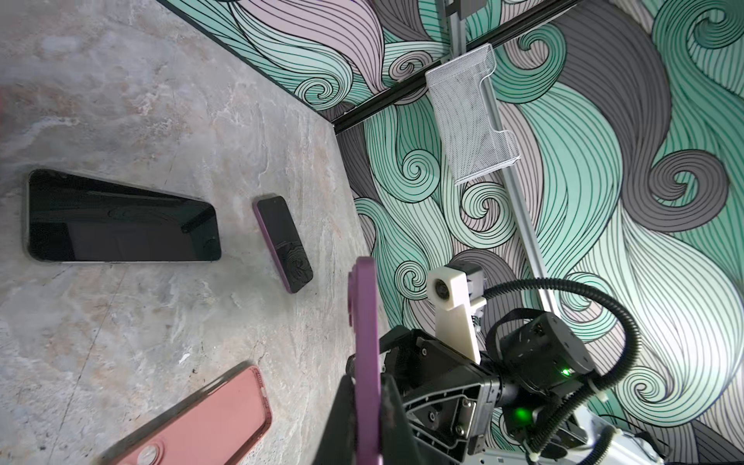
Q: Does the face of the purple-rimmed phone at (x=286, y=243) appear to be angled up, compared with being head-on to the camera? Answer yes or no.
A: Yes.
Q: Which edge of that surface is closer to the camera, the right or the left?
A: Left.
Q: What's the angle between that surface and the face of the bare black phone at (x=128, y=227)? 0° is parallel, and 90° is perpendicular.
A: 2°.
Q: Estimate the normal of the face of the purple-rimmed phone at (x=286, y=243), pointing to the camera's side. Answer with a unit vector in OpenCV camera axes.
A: [0.89, -0.28, -0.36]
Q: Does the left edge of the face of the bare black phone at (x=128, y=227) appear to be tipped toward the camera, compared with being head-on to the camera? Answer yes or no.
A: Yes.
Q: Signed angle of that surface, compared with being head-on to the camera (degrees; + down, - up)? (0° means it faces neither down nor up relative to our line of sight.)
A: -21
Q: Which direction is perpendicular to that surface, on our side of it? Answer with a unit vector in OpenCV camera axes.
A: [0.87, -0.32, -0.37]
